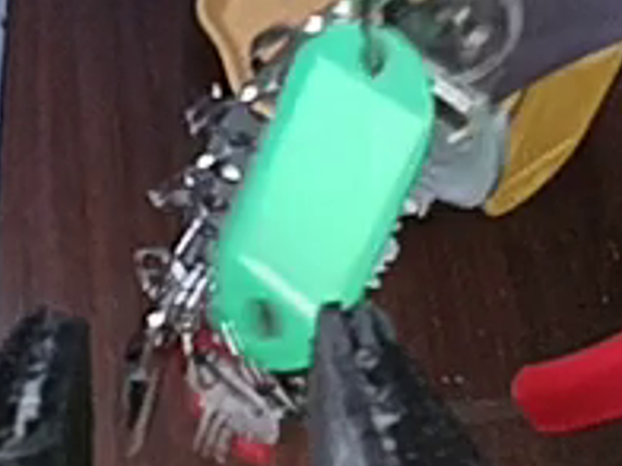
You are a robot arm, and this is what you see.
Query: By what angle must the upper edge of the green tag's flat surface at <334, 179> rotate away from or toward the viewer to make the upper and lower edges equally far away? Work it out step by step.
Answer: Normal (right, down, forward): (-0.30, 0.16, -0.94)
Result: turn it away from the viewer by 7°
